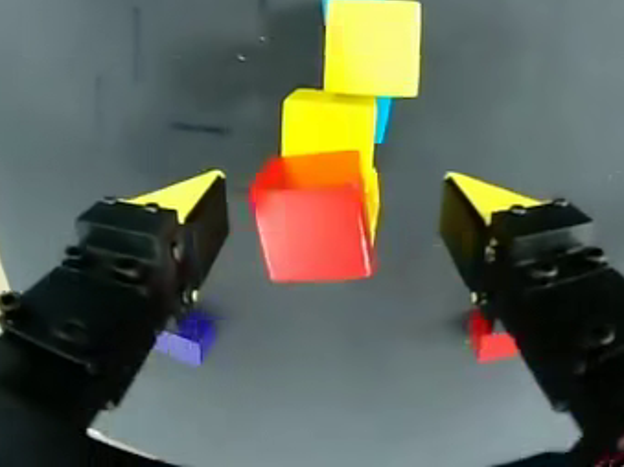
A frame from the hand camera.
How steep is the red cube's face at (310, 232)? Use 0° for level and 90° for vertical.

1 deg

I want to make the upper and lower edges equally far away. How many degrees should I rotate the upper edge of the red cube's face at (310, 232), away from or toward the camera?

Turn it 30 deg away from the camera

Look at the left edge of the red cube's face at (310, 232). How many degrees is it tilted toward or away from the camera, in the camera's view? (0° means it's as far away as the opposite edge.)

8 deg away from the camera

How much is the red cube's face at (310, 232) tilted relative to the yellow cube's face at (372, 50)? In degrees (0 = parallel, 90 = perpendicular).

0 deg

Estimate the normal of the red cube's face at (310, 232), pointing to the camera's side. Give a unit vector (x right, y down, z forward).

[-0.12, 0.50, -0.86]

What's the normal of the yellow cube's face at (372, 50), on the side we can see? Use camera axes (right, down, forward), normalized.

[-0.11, 0.50, -0.86]

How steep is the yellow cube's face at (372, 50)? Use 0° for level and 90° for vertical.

1 deg

